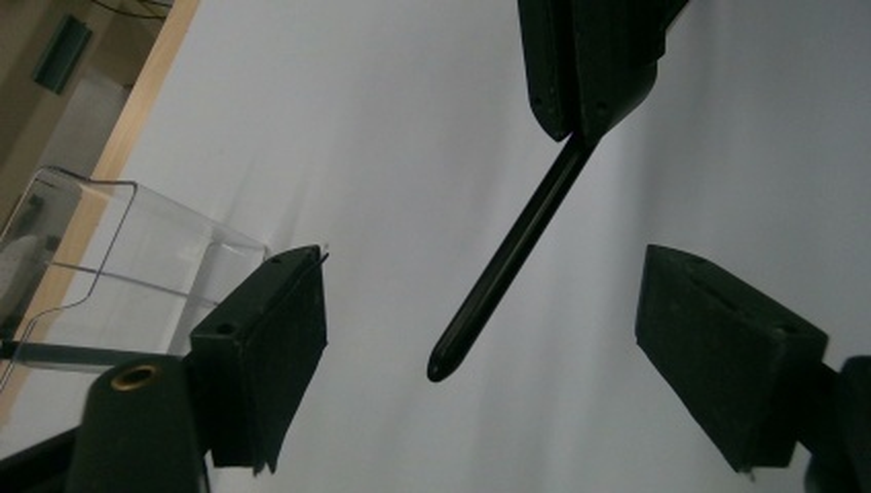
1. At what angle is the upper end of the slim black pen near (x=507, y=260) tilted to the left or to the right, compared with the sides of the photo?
32 deg right
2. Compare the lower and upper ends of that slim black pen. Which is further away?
upper
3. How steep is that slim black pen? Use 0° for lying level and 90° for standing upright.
9 deg
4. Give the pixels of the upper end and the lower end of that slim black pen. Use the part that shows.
(x=584, y=135) and (x=432, y=380)
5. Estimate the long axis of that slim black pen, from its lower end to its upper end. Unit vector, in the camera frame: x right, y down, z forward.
x=0.54, y=-0.81, z=0.24
